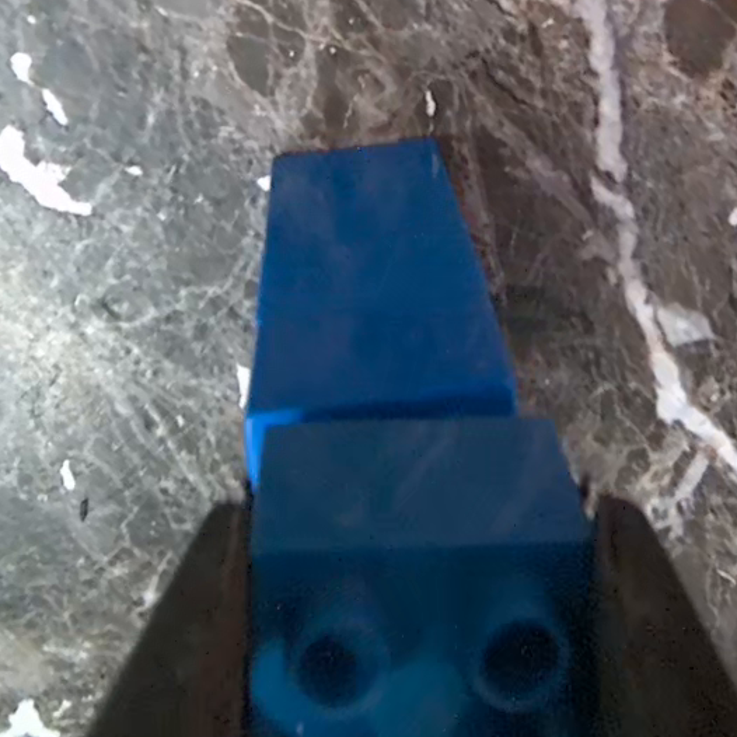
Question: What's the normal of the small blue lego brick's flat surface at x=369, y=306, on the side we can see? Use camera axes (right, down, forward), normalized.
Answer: (-0.05, -0.82, -0.57)

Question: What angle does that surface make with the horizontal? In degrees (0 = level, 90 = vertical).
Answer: 88°

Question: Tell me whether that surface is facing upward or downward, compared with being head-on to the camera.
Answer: up

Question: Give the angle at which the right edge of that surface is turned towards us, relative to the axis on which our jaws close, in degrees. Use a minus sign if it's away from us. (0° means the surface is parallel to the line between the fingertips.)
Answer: 2

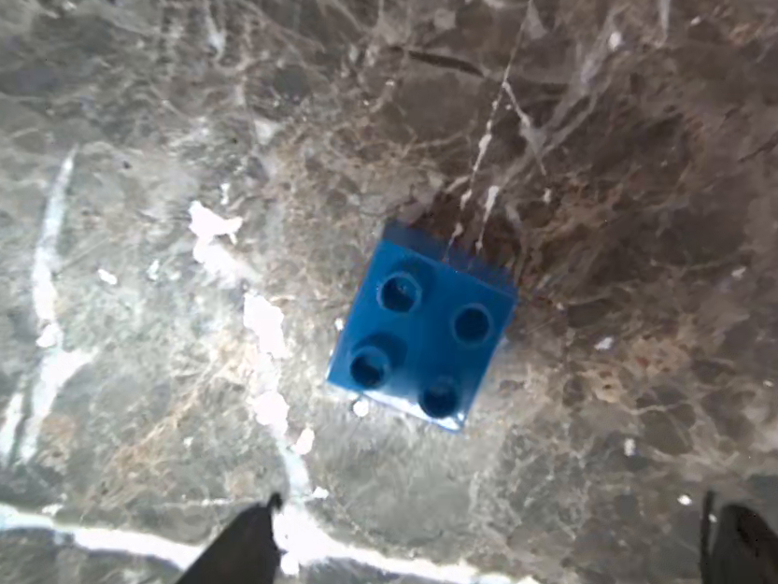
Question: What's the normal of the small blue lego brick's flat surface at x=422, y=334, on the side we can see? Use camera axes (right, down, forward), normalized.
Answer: (-0.07, 0.25, -0.97)

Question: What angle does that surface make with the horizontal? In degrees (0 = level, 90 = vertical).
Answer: 4°

